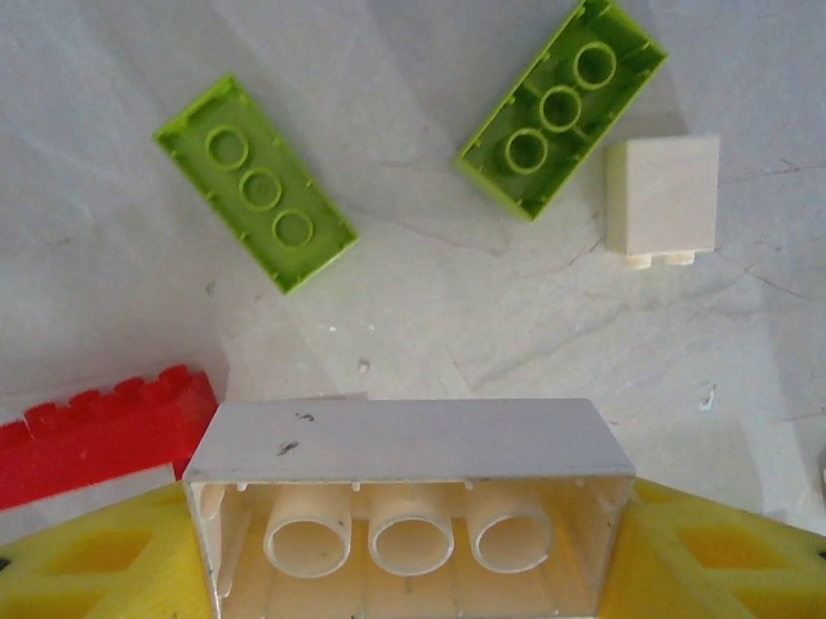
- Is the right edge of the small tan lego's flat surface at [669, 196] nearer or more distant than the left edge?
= More distant.
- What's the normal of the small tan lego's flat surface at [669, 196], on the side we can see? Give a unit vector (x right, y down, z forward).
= x=0.10, y=0.20, z=-0.98
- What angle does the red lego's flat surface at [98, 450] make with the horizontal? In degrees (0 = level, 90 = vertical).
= 1°.
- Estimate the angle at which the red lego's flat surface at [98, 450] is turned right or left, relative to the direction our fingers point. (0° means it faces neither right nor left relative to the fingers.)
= 5° right.
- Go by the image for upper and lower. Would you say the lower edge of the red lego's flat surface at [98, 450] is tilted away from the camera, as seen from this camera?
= Yes.
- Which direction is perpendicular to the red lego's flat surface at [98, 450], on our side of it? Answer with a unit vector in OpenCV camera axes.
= x=0.10, y=0.18, z=-0.98
